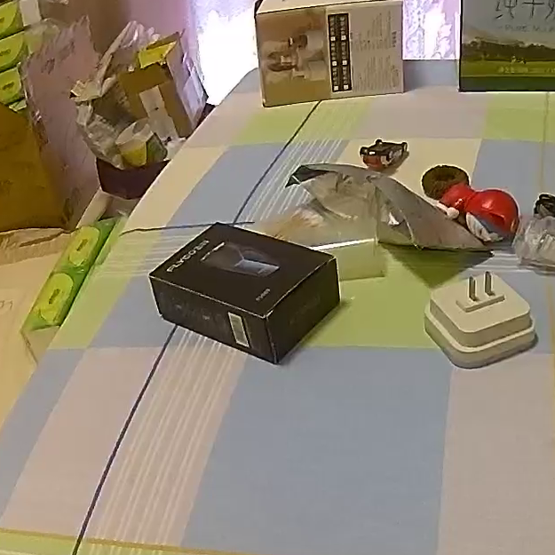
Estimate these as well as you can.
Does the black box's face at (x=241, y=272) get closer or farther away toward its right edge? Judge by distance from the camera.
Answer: closer
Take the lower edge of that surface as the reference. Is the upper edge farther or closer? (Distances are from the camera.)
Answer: farther
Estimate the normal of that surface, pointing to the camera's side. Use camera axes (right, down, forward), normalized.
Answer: (-0.19, -0.80, -0.57)
